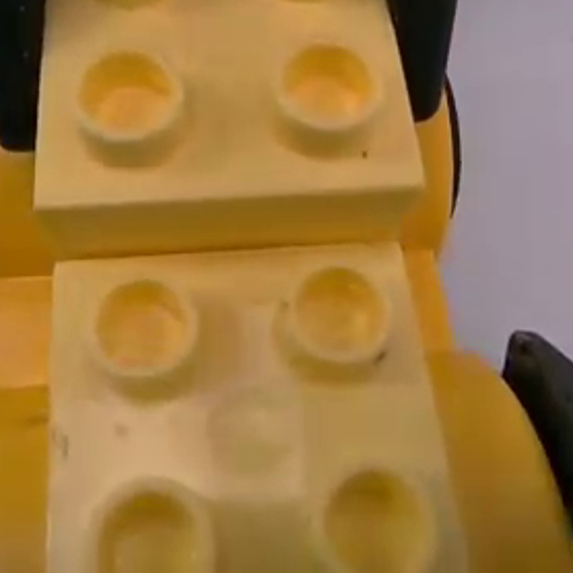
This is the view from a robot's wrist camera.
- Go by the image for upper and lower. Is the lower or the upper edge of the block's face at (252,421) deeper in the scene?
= Upper.
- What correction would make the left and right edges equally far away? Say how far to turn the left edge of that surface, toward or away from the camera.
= Turn it away from the camera by 1°.
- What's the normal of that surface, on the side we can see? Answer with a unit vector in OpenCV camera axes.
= [0.05, -0.32, -0.95]
